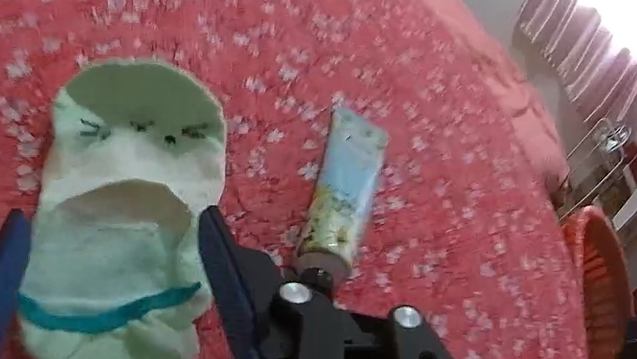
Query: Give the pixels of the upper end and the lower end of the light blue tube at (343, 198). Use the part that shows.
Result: (363, 109) and (316, 284)
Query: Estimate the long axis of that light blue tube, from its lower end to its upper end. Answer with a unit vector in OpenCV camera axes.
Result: x=0.21, y=-0.57, z=0.79
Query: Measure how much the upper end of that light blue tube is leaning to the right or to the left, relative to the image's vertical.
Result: To the right by 15°.
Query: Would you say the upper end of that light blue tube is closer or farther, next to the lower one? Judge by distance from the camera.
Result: Farther.
